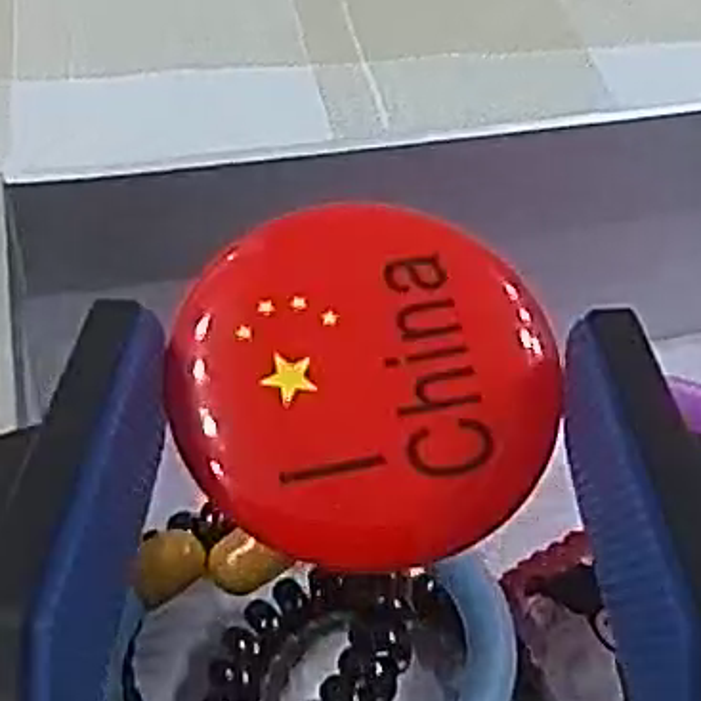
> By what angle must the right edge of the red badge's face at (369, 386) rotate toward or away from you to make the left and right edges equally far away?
Turn it 1 degree away from me
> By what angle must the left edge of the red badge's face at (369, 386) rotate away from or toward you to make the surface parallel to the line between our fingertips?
Turn it 2 degrees toward me
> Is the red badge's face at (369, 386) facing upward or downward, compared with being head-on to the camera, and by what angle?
23 degrees up
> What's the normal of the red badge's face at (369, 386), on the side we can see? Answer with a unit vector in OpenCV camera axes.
x=-0.02, y=-0.42, z=-0.91
